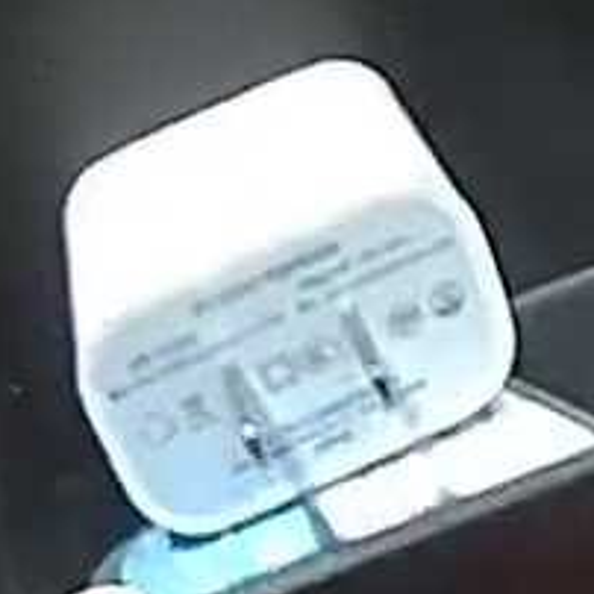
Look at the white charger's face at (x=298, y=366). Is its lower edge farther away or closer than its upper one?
Farther away

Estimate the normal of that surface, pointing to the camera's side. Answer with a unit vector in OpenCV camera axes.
x=0.14, y=0.36, z=-0.92

